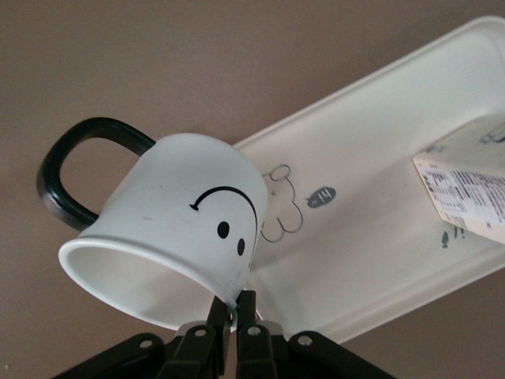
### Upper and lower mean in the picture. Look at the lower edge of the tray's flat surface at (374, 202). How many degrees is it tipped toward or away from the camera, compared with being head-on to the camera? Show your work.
Normal (right, down, forward): [0.02, 0.18, -0.98]
Result: 14° away

